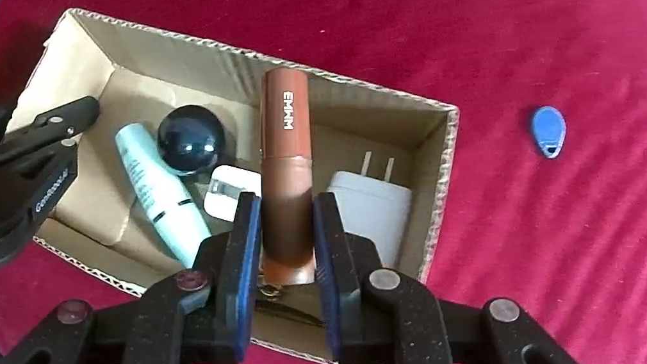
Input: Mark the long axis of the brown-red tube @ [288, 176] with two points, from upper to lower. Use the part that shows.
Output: [286, 68] and [289, 284]
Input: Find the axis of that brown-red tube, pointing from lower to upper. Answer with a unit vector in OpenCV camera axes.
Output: (-0.03, -1.00, 0.09)
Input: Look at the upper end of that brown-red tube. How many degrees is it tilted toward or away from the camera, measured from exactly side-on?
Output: Away from the camera by 7°.
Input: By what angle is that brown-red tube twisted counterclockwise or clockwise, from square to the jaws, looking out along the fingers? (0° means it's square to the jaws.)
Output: Counterclockwise by 1°.
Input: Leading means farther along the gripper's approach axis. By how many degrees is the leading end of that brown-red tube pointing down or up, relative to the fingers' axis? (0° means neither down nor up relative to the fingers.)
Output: Up by 58°.
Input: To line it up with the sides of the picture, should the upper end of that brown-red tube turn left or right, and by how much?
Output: Turn it right by 1°.
